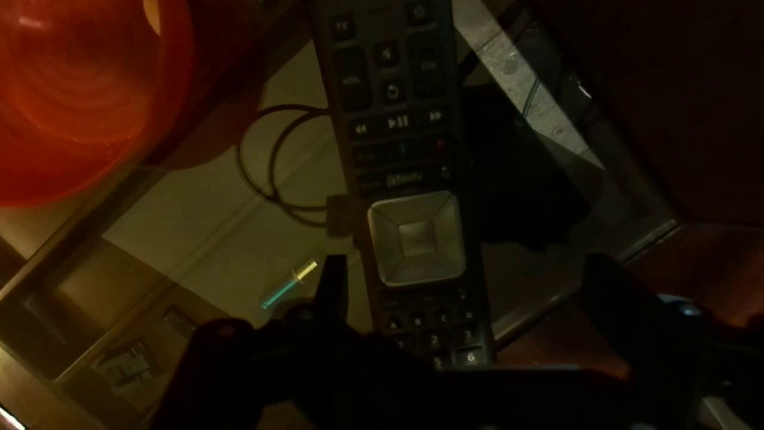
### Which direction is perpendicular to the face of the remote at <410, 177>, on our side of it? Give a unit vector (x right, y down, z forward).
(-0.04, 0.18, -0.98)

